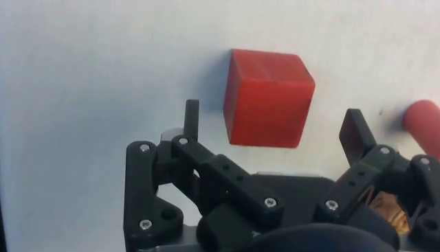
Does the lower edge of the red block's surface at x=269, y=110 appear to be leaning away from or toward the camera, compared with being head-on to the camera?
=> Away.
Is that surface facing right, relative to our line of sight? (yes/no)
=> Yes.
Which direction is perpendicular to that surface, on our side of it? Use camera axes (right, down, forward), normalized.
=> (0.07, 0.52, -0.85)
